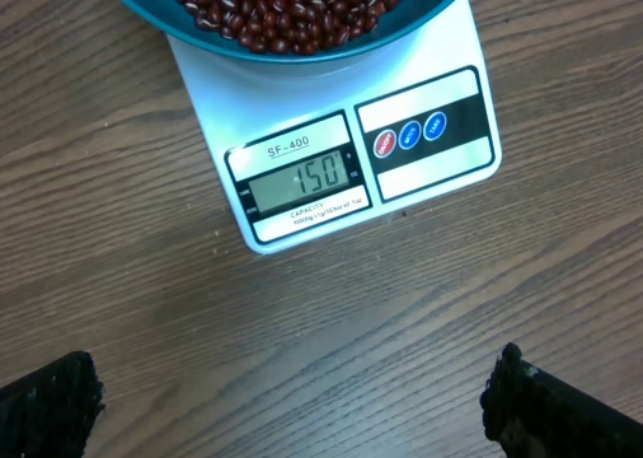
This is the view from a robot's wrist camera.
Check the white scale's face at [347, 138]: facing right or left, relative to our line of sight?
Right.
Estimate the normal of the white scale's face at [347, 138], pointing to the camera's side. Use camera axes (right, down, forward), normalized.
[0.11, 0.24, -0.96]
